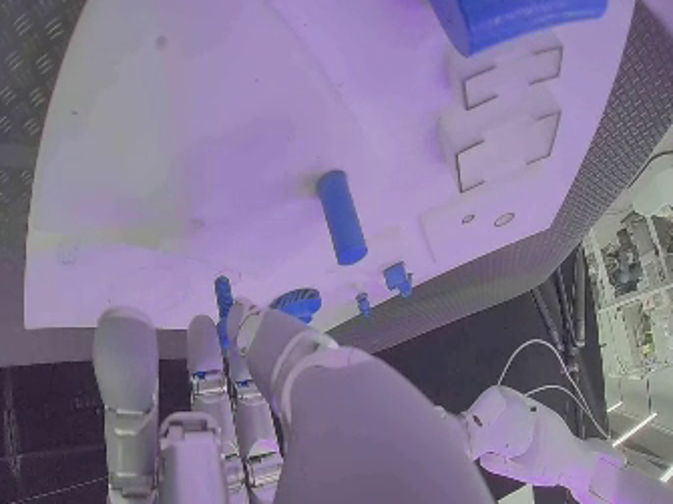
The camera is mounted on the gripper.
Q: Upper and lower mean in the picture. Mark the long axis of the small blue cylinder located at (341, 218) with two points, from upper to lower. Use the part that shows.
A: (326, 173) and (355, 262)
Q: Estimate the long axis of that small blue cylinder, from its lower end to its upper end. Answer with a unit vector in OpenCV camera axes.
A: (-0.29, -0.83, 0.48)
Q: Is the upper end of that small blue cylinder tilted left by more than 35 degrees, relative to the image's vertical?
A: no
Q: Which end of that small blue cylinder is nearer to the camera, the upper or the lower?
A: lower
